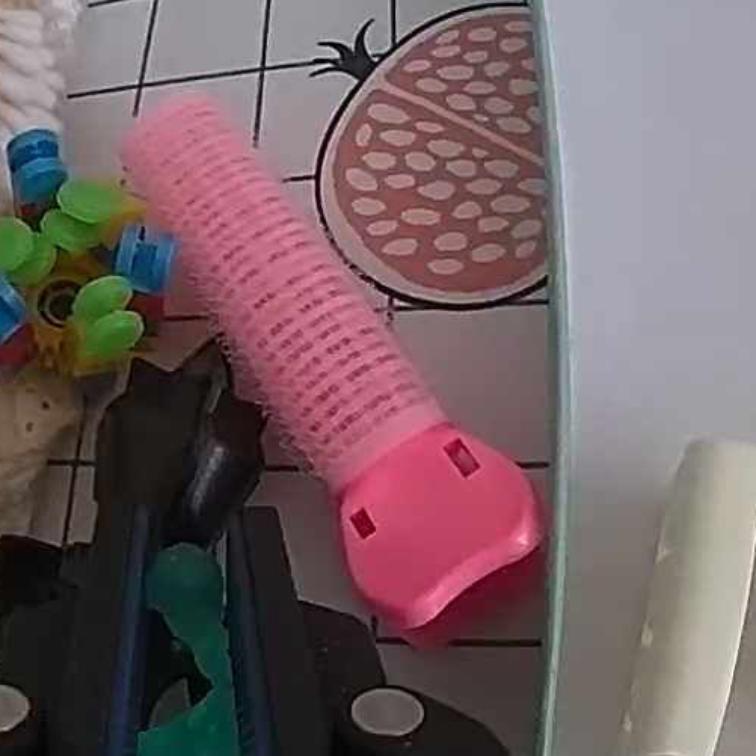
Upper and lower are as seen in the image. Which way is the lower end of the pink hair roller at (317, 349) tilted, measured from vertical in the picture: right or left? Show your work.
Ends: lower (473, 594); upper (156, 106)
Result: right

